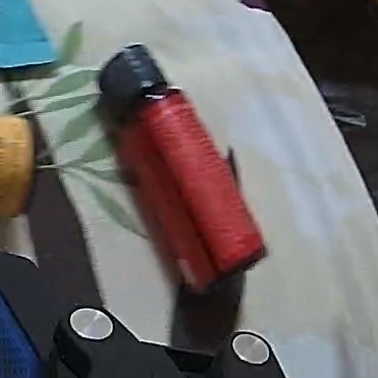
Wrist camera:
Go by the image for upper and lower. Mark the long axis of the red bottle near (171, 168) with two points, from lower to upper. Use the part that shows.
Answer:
(217, 285) and (115, 55)
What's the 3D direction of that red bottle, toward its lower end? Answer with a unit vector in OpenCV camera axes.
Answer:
[0.45, 0.87, -0.20]
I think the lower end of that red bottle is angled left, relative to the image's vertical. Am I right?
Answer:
no
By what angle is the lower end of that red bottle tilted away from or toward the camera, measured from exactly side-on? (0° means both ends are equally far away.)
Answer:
15° toward
